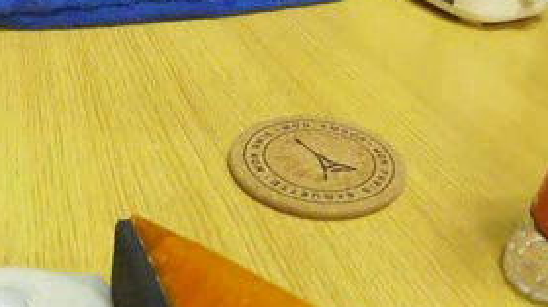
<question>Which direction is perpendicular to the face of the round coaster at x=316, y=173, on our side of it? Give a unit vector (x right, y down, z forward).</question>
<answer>x=0.10, y=-0.83, z=-0.55</answer>
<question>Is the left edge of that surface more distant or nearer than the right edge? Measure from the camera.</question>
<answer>Nearer.</answer>
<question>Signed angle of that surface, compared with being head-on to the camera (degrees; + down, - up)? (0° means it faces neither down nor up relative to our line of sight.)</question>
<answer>-55</answer>
